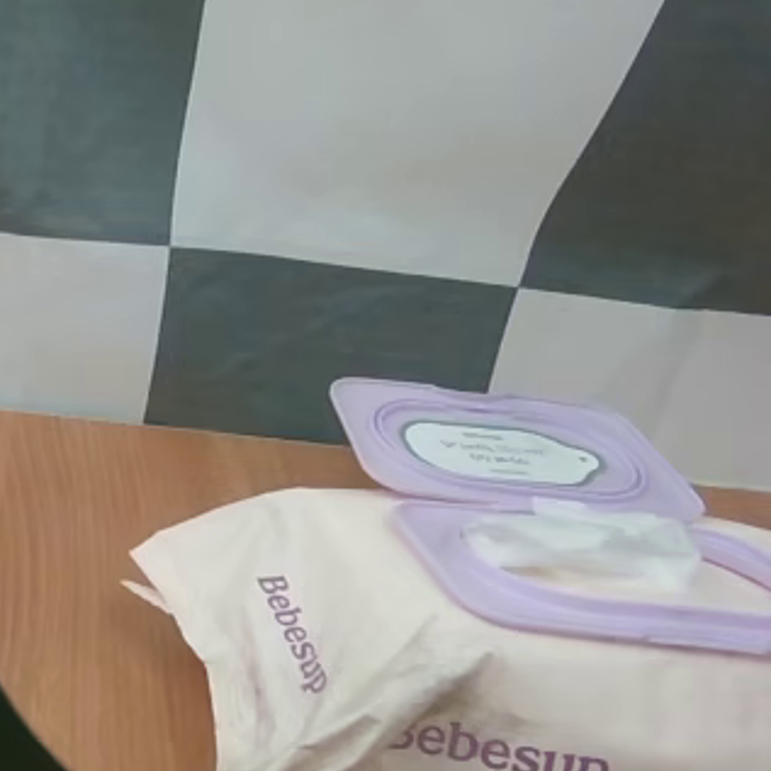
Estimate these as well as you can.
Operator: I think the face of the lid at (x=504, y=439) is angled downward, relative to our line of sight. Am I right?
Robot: no
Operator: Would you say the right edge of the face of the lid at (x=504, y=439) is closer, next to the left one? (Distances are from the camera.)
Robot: no
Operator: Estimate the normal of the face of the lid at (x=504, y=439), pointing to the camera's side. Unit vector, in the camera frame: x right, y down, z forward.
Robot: x=0.28, y=-0.86, z=-0.42
